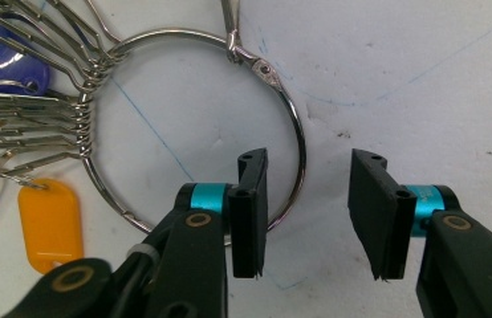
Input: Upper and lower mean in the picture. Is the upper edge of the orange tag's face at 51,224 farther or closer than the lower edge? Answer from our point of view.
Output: closer
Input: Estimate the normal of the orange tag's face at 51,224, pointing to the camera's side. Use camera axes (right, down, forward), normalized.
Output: x=-0.01, y=0.31, z=-0.95
